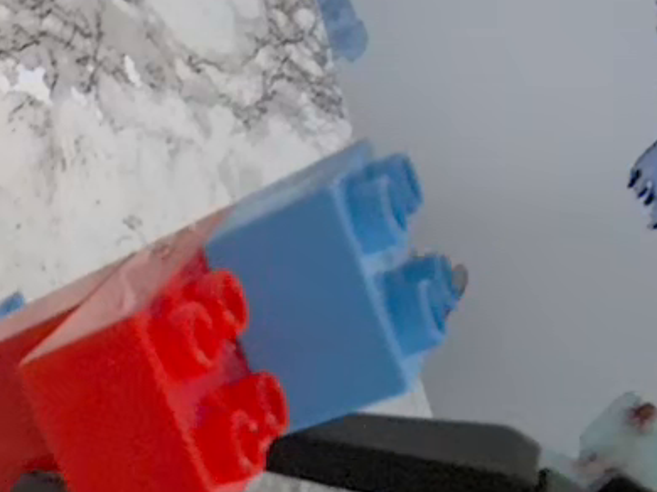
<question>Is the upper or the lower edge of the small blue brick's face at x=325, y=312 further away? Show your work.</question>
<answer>Normal (right, down, forward): (-0.05, 0.22, -0.97)
Result: the lower edge</answer>
